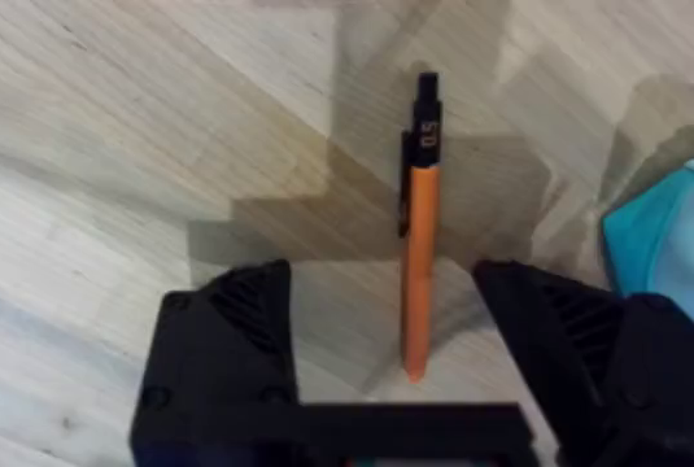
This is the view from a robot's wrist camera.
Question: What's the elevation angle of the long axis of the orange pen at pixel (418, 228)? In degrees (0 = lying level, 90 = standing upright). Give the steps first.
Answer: Ends: upper (424, 73); lower (413, 381)
Axis, lower to upper (right, down, forward): x=-0.04, y=-0.87, z=-0.50
Up: x=0.16, y=0.47, z=-0.87
Result: 1°

